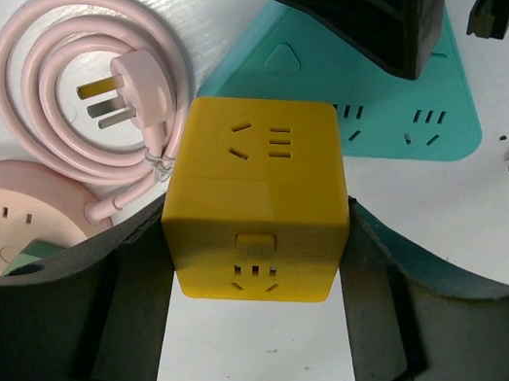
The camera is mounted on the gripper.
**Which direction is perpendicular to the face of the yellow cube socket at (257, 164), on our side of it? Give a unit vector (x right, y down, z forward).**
[0.00, -0.61, -0.79]

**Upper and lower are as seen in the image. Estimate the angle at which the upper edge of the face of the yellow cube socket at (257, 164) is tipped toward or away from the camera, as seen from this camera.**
41° away from the camera

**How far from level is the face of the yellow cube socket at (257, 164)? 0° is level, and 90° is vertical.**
71°

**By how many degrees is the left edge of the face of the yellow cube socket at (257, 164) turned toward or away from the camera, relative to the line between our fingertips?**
3° toward the camera

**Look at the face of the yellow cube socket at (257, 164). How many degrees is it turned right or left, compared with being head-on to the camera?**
1° right

